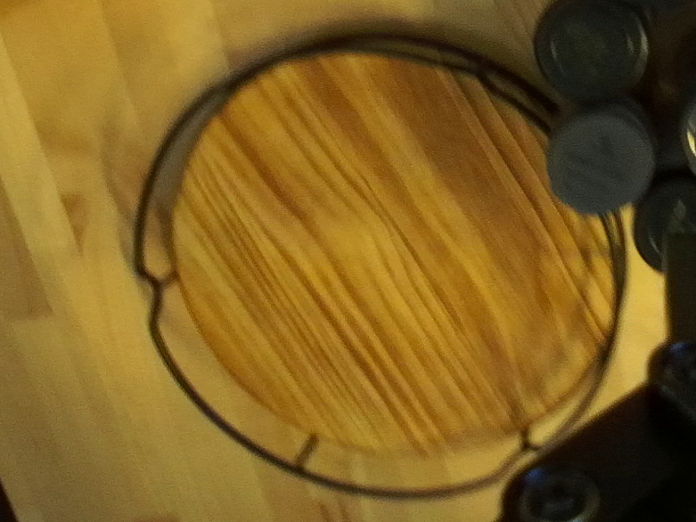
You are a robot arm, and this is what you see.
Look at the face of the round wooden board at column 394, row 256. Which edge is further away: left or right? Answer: Left.
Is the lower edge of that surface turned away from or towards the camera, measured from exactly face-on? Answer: Away.
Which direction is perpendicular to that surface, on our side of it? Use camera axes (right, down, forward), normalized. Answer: (-0.31, 0.42, -0.85)
